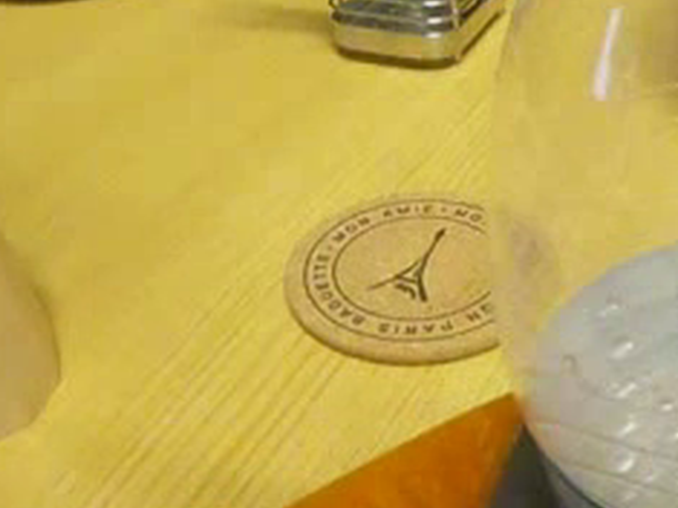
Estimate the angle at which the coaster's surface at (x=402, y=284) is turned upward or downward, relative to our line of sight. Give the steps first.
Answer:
Normal (right, down, forward): [-0.17, -0.78, -0.61]
Result: 49° up
